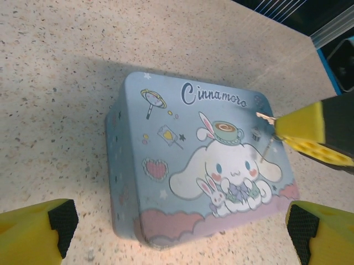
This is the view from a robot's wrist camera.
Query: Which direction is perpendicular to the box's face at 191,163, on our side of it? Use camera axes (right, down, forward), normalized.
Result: x=0.50, y=-0.34, z=-0.80
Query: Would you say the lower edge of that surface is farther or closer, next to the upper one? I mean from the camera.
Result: Closer.
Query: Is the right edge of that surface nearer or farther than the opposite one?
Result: Farther.
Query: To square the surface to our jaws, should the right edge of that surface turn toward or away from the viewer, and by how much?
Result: Turn it toward the viewer by 31°.
